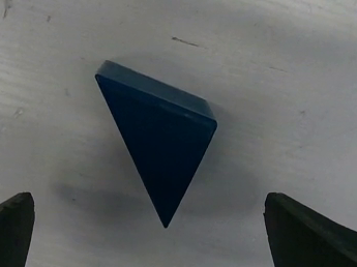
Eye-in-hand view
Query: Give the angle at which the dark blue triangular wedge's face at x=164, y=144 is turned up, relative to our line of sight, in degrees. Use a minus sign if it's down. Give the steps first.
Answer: Normal (right, down, forward): (0.04, 0.36, -0.93)
Result: -22
